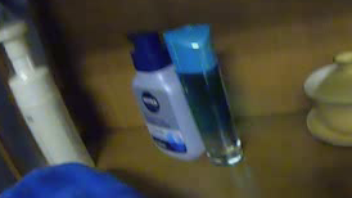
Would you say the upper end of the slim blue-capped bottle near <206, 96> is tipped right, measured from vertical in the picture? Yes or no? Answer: No.
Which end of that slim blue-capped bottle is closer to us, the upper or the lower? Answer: Upper.
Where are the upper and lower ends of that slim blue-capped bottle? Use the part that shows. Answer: <184, 26> and <230, 166>
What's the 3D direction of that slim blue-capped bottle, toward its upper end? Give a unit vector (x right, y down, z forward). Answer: [-0.28, -0.85, -0.44]
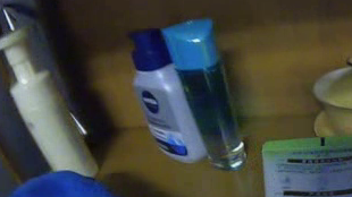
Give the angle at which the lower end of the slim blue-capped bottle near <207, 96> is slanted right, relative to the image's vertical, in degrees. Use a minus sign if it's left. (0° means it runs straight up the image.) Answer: 18
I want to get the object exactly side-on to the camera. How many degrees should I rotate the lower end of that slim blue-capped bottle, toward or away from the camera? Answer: Turn it toward the camera by 28 deg.
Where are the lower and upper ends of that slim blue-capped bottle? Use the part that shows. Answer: <234, 170> and <185, 22>
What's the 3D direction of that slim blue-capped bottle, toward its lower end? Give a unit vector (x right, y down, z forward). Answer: [0.30, 0.85, 0.42]
